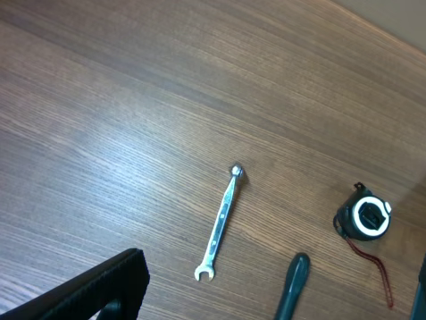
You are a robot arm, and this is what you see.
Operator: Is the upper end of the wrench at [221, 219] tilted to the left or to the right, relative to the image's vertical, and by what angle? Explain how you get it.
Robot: Ends: upper [239, 163]; lower [202, 281]
Result: 17° to the right.
